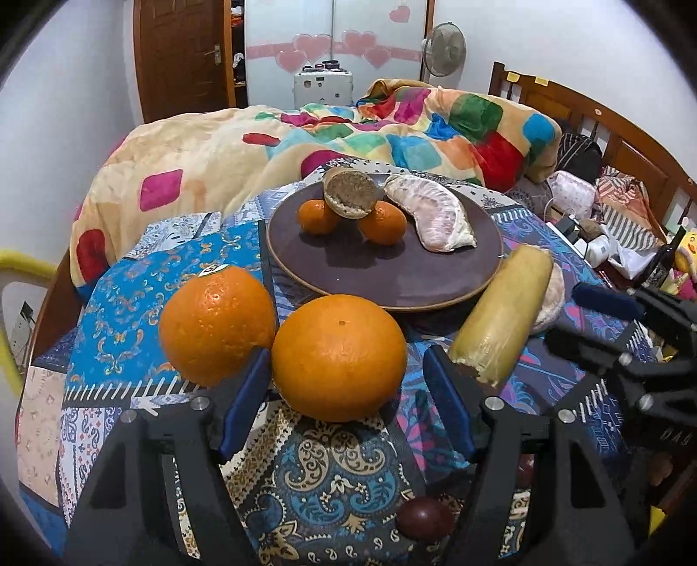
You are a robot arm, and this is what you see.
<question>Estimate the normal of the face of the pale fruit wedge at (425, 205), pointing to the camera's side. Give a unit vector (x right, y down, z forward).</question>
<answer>x=-0.38, y=-0.48, z=-0.79</answer>
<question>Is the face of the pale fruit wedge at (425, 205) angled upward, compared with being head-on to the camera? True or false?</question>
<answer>true</answer>
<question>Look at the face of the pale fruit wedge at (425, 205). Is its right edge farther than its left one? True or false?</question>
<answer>false</answer>
